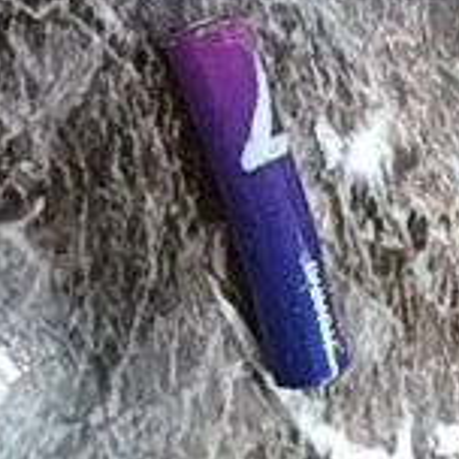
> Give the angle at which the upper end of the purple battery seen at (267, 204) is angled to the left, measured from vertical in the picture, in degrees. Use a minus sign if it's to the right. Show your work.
Ends: upper (207, 25); lower (311, 388)
Result: 16
